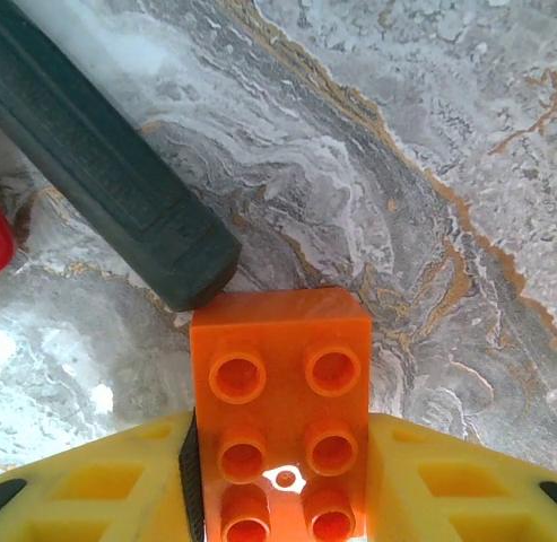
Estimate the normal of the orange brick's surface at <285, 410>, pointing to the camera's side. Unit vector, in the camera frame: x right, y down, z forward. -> x=0.04, y=0.20, z=-0.98
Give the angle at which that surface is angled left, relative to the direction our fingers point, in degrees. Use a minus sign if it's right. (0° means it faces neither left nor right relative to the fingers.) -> -3
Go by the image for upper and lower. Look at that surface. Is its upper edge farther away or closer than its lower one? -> closer
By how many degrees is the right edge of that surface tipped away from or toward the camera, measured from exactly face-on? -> away from the camera by 3 degrees
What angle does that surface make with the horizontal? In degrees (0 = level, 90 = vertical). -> 5 degrees
